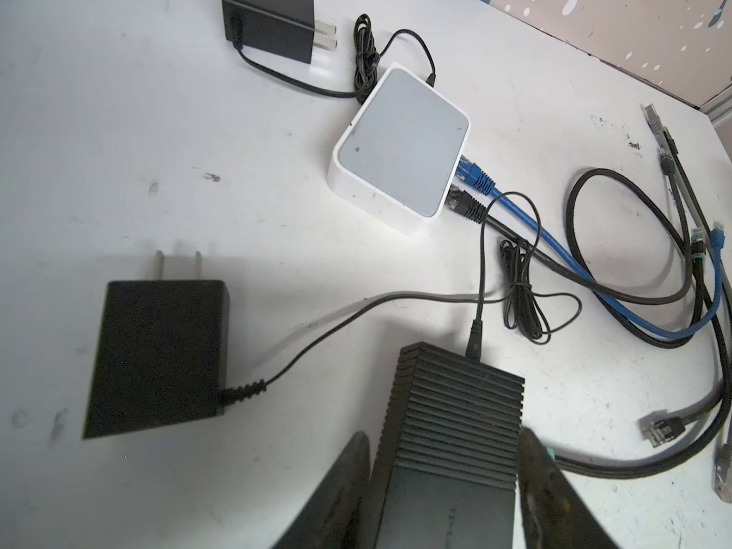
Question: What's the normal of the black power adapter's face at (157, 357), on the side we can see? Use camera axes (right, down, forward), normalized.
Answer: (0.25, -0.32, -0.92)

